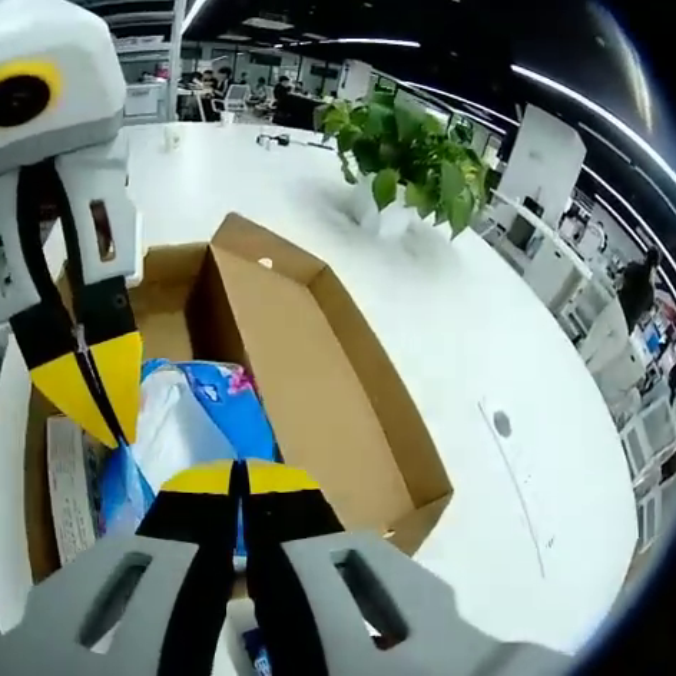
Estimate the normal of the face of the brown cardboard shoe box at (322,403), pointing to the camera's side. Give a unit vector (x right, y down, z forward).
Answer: [0.72, -0.62, -0.33]
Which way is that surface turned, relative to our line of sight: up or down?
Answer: Up
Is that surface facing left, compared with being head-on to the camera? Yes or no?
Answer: No
